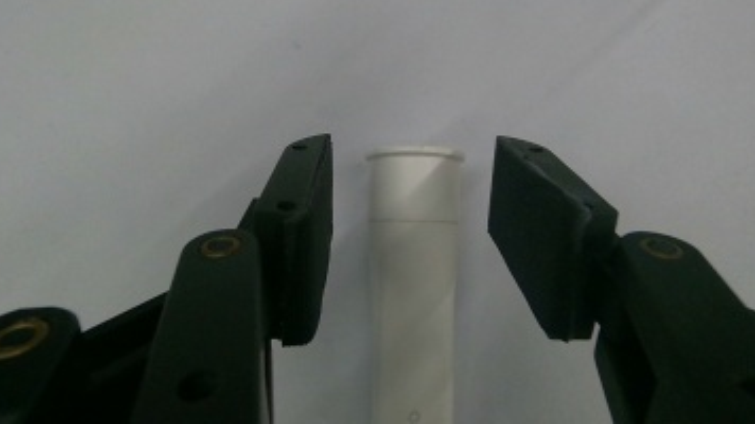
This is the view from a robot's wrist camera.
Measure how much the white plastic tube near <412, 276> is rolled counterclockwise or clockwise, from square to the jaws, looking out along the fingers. counterclockwise by 1°
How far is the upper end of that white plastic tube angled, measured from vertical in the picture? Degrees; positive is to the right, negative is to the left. -1
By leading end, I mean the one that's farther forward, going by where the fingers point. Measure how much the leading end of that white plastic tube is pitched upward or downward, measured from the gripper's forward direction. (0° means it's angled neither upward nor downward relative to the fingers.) upward by 65°
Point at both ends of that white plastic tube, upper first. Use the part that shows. <410, 147> and <416, 423>
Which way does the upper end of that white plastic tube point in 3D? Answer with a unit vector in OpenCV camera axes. (-0.01, -1.00, 0.03)
